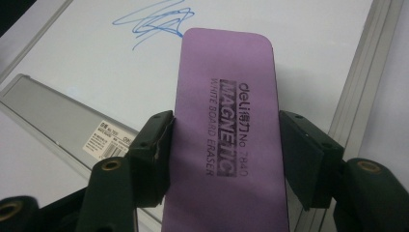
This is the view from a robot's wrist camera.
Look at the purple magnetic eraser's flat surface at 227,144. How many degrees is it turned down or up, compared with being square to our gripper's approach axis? 39 degrees up.
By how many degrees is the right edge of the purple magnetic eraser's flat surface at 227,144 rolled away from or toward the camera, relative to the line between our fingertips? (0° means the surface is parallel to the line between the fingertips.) 0 degrees.
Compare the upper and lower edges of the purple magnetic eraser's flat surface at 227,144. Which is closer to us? Lower.
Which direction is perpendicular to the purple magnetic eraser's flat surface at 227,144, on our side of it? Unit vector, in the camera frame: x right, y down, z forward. (0.01, -0.36, -0.93)
